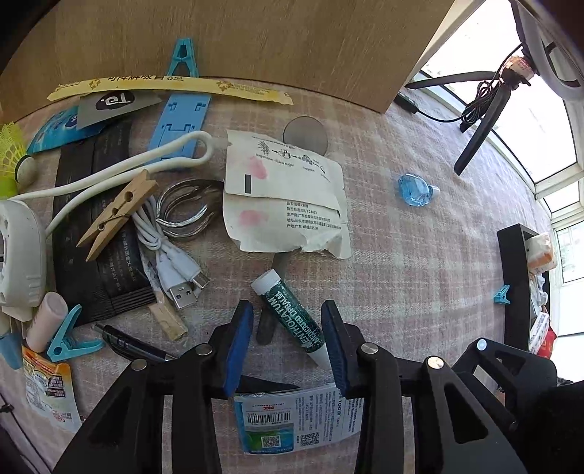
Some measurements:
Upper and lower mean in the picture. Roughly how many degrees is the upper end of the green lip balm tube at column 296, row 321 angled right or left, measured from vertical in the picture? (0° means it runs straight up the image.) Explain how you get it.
Ends: upper column 262, row 274; lower column 331, row 366
Result: Left by 37 degrees
